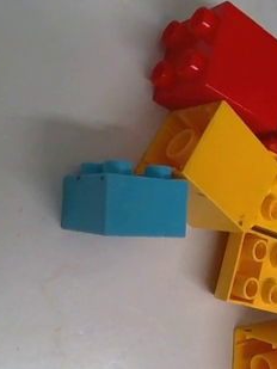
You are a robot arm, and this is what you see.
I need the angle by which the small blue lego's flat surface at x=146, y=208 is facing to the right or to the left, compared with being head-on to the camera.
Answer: Right by 33 deg
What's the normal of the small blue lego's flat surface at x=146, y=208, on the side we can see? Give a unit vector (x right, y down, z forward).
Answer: x=0.53, y=-0.02, z=-0.85
